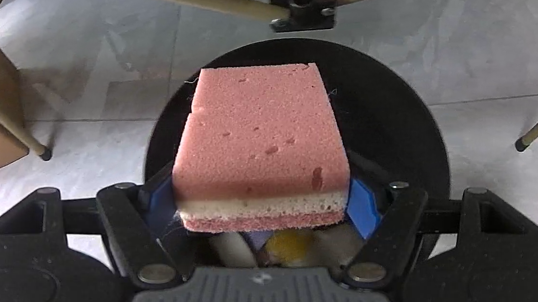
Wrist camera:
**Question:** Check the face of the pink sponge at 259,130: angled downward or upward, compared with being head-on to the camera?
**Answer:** Up.

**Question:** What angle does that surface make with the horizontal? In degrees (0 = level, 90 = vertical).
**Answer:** 28 deg.

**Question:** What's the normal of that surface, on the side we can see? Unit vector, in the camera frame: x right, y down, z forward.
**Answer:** [-0.08, -0.76, -0.64]

